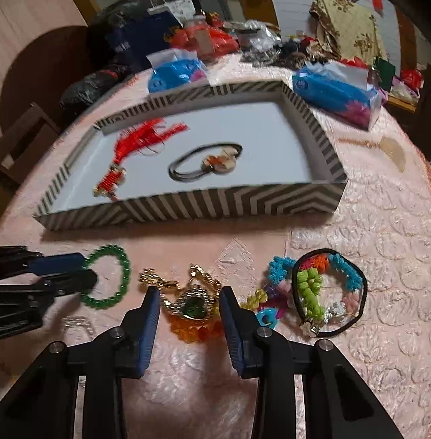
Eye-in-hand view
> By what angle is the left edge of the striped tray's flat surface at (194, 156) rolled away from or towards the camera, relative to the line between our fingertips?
17 degrees away from the camera
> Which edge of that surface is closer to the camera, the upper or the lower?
the lower edge
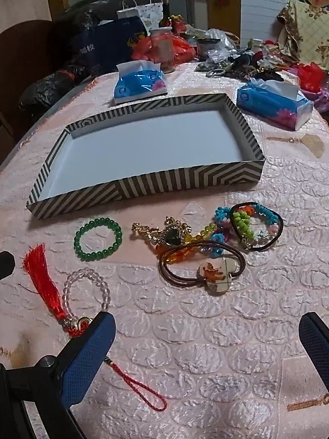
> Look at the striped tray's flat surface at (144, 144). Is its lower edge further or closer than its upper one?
closer
